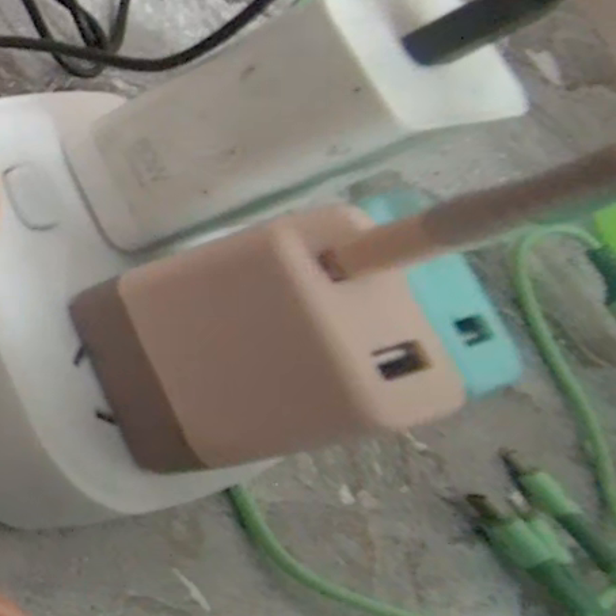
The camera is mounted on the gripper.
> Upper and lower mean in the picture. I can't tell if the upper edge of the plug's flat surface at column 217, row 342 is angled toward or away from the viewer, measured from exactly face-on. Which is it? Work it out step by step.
Normal (right, down, forward): x=-0.27, y=0.25, z=-0.93
Result: Toward the viewer
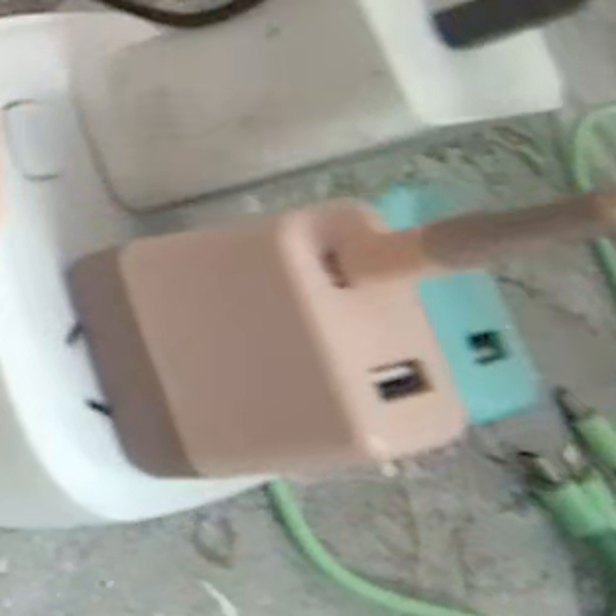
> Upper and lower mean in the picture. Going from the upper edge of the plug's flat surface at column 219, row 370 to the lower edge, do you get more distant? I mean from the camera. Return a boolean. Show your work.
Normal (right, down, forward): x=-0.54, y=0.19, z=-0.82
Result: True
